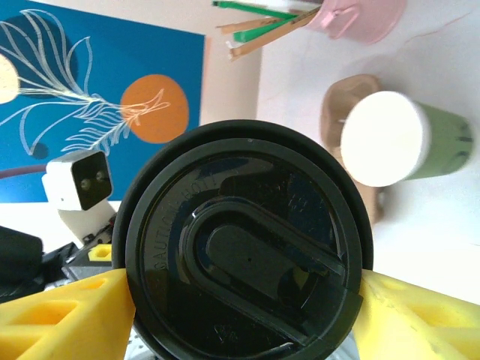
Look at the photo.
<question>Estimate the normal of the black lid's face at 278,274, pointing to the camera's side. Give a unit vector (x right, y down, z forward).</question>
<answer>x=-0.09, y=-0.16, z=-0.98</answer>
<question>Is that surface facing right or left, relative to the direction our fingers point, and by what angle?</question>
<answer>Left by 6°.</answer>
